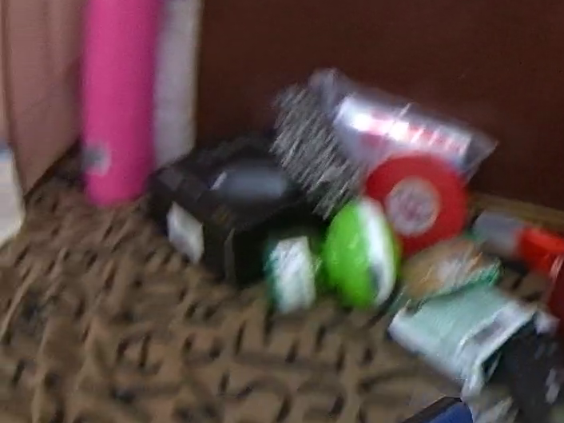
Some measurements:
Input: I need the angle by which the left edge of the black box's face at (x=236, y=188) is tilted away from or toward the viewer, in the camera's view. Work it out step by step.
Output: Normal (right, down, forward): (0.00, -0.84, -0.55)
Result: Away by 4 degrees
